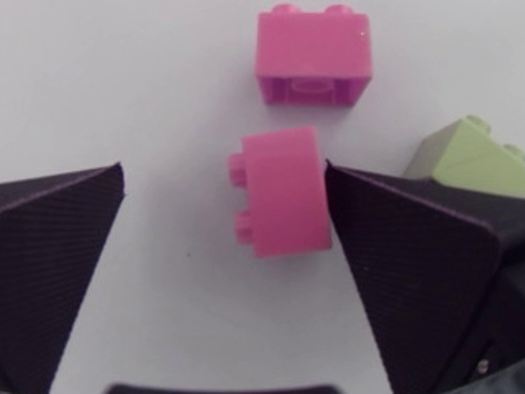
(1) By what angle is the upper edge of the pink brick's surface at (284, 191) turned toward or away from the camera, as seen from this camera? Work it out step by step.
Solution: Normal (right, down, forward): (-0.10, -0.01, -1.00)
Result: 1 degree away from the camera
